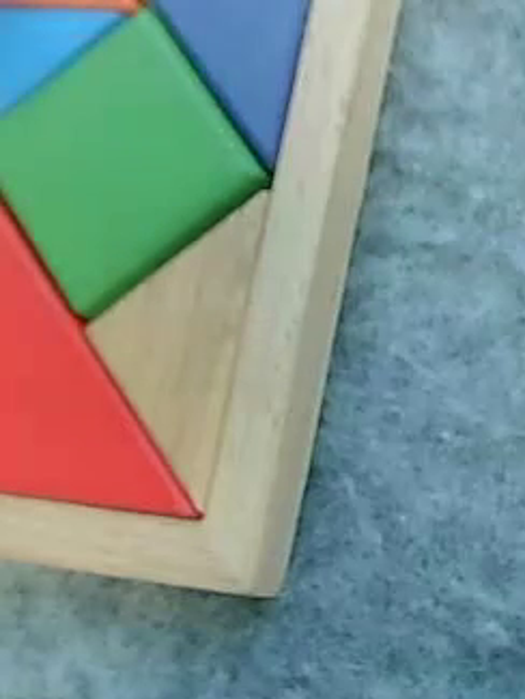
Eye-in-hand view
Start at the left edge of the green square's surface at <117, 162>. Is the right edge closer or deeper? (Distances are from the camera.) closer
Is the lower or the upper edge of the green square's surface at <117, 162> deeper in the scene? upper
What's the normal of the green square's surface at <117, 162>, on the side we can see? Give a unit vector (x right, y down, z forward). x=-0.50, y=-0.28, z=-0.82
